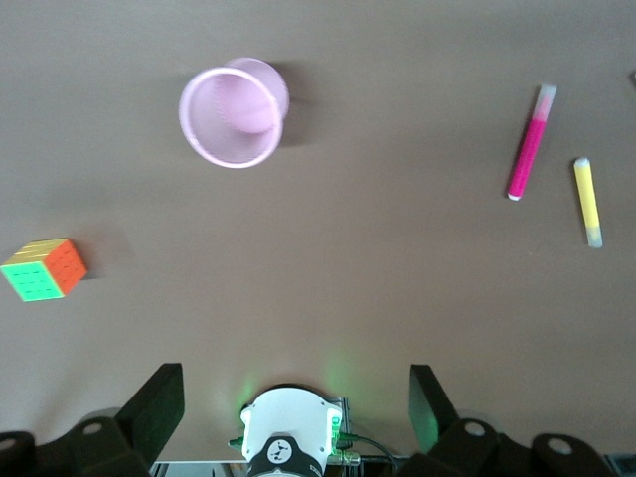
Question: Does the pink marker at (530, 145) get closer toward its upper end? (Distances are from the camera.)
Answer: yes

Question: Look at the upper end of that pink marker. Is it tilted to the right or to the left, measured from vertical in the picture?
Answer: to the right

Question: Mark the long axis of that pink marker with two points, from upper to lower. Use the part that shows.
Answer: (550, 85) and (512, 200)

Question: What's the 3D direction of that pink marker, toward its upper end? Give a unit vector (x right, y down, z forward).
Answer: x=0.05, y=-0.87, z=-0.49

